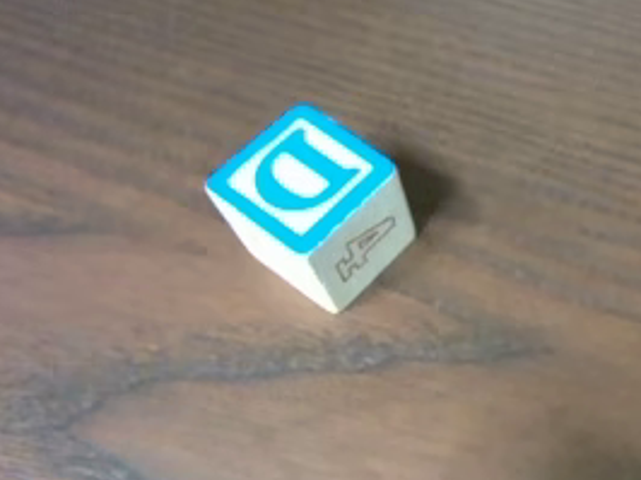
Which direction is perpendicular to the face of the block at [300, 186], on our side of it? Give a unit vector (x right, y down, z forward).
[-0.24, -0.45, -0.86]
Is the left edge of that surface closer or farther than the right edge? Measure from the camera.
Farther.
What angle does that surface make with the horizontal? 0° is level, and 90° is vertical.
2 deg.
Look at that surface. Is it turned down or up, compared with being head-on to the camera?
Up.
